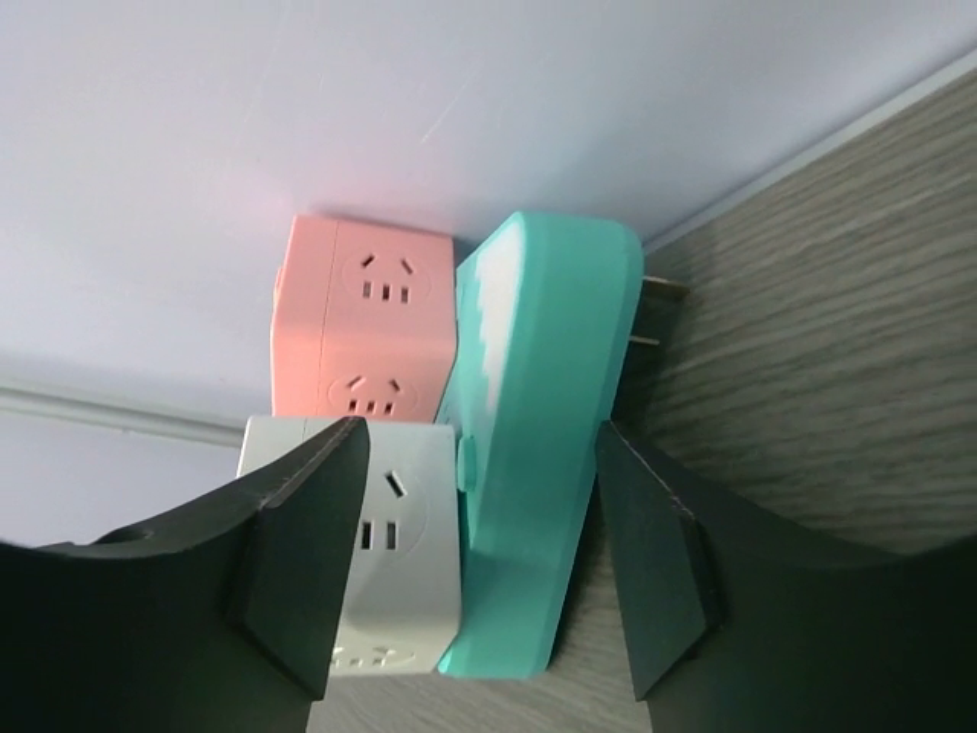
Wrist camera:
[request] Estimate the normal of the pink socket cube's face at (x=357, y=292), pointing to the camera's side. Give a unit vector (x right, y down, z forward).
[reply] [0.18, -0.47, -0.86]
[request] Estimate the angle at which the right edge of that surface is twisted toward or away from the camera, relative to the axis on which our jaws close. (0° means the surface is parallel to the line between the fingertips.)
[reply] Away by 10 degrees
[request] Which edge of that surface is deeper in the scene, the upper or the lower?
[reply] Upper
